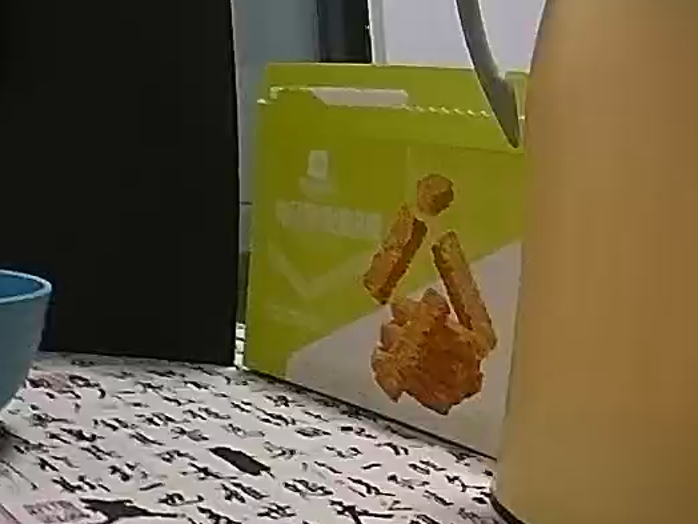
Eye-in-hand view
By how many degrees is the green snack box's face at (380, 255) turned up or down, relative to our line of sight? up by 5 degrees
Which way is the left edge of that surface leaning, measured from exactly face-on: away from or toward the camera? away from the camera
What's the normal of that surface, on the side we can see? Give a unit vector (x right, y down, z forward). [-0.62, -0.06, -0.78]
